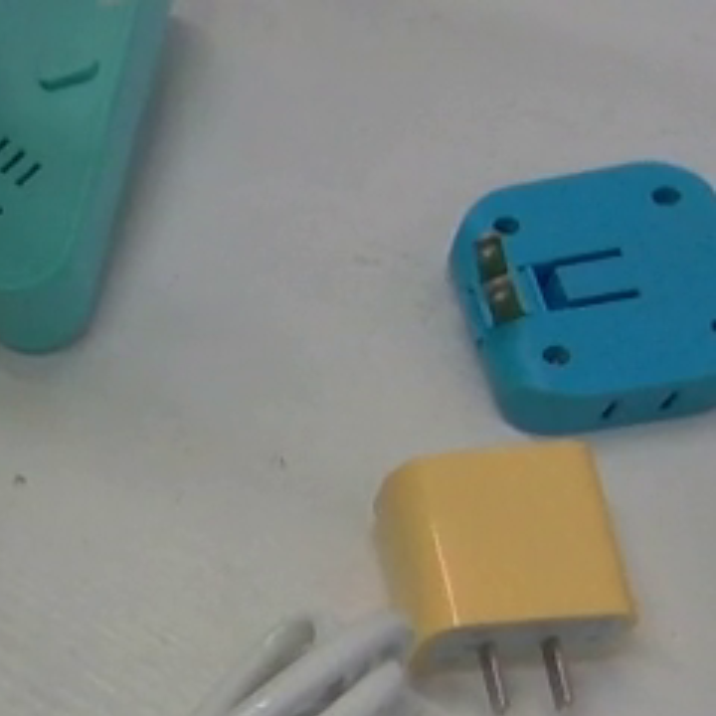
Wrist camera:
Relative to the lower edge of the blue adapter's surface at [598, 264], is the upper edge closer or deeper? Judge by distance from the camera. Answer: deeper
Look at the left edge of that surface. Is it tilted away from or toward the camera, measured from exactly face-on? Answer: toward
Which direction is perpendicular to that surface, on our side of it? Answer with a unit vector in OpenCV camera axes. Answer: x=0.15, y=-0.60, z=-0.79
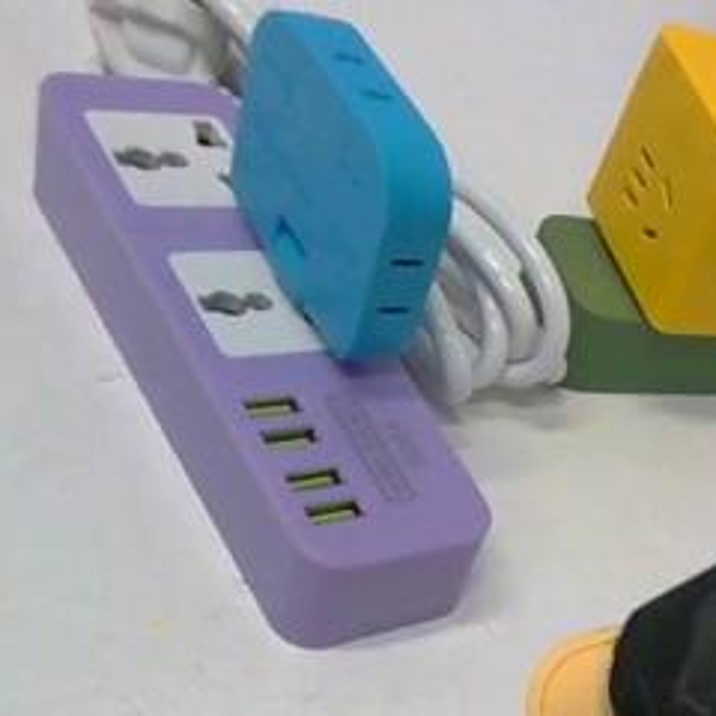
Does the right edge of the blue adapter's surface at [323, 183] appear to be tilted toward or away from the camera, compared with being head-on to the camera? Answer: toward
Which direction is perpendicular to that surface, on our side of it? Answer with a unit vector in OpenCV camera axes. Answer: x=-0.88, y=0.11, z=-0.47
